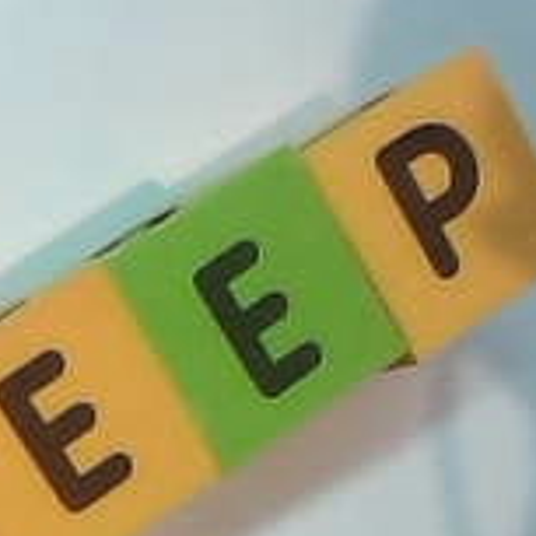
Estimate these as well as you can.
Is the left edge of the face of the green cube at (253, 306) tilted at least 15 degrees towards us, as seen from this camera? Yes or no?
Yes
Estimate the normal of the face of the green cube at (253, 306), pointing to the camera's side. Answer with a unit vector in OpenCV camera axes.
[0.49, -0.16, -0.86]
